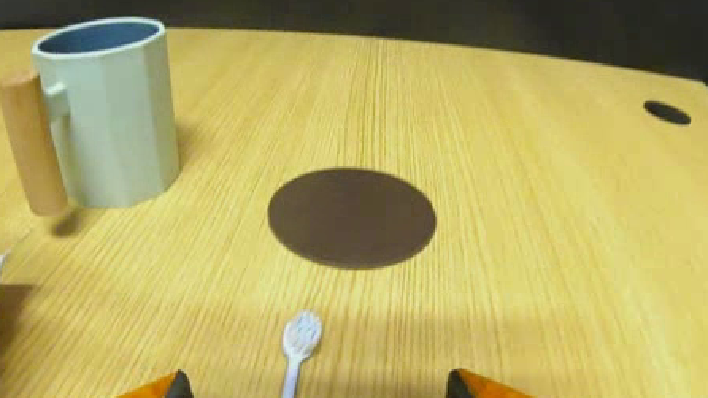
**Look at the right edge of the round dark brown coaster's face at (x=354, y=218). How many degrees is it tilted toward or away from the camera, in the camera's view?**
away from the camera by 6 degrees

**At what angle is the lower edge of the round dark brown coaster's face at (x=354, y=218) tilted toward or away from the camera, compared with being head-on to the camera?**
toward the camera by 51 degrees

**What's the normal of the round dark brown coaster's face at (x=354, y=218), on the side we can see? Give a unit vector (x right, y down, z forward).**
x=0.06, y=-0.80, z=-0.59

